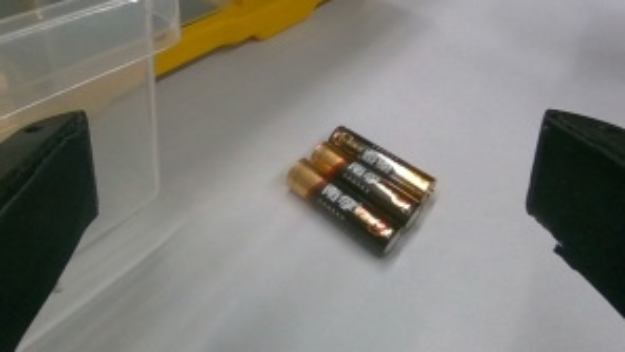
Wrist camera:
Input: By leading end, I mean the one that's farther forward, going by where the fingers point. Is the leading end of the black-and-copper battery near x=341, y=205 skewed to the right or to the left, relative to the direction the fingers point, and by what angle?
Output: 48° left
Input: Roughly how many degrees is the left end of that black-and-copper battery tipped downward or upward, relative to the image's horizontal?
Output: 35° up
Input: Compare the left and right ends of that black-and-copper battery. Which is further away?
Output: left
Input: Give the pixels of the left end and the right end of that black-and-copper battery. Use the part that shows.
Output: x=290, y=170 and x=395, y=243
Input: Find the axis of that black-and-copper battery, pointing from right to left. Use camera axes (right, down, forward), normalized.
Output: (-0.77, -0.51, 0.38)
